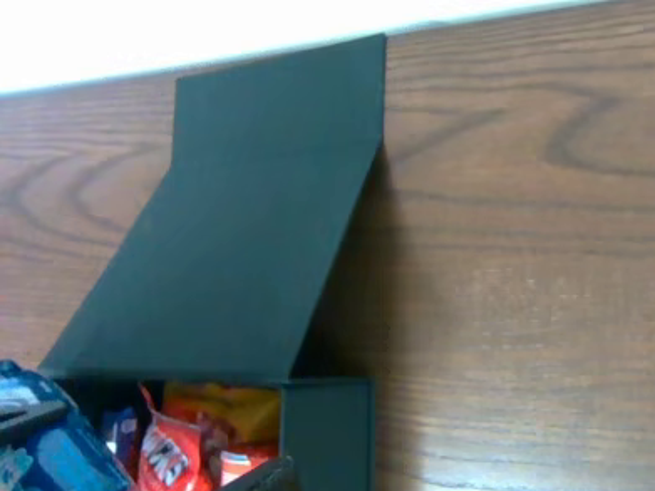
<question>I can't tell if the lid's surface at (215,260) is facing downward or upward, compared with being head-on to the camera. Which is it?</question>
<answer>Upward</answer>
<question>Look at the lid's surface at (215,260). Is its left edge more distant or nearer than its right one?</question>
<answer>More distant</answer>
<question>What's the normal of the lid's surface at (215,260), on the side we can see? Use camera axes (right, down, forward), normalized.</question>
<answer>[-0.54, -0.59, -0.61]</answer>
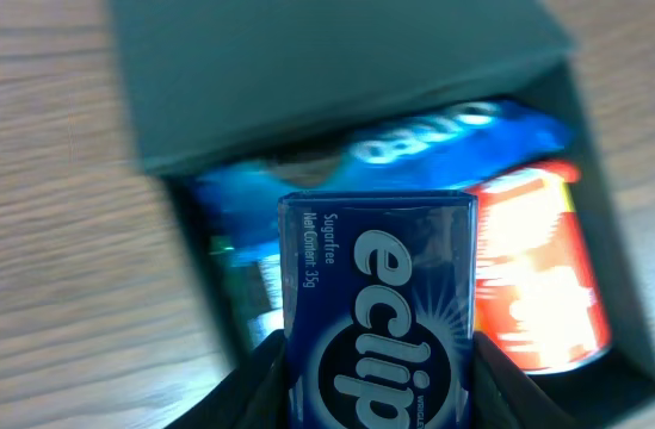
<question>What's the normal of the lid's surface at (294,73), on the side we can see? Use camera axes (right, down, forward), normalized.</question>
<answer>[-0.07, -0.44, -0.90]</answer>
